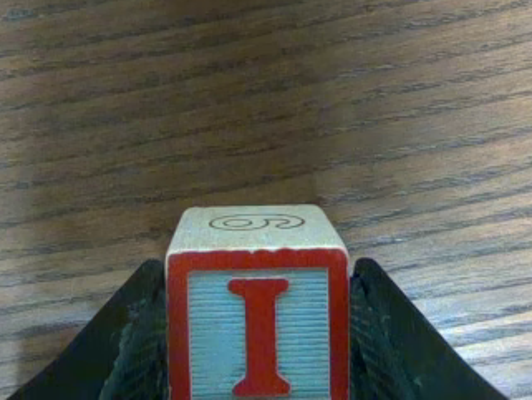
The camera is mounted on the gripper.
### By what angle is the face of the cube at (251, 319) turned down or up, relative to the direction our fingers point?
up by 28°

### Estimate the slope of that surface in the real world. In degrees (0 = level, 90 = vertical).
4°

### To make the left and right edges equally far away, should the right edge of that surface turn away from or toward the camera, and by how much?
0°

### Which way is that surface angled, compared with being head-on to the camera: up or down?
down

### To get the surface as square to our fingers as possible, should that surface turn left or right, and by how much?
0°

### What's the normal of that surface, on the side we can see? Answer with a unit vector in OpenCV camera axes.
(0.03, 0.15, -0.99)

